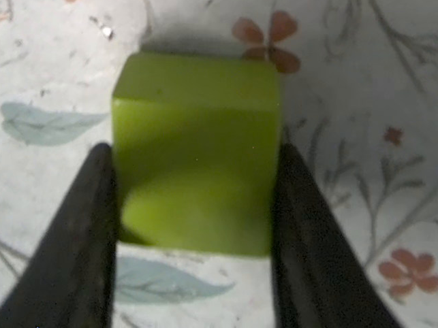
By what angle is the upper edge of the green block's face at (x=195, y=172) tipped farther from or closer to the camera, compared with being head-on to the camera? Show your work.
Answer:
Normal (right, down, forward): [-0.05, 0.64, -0.76]
Result: closer by 41°
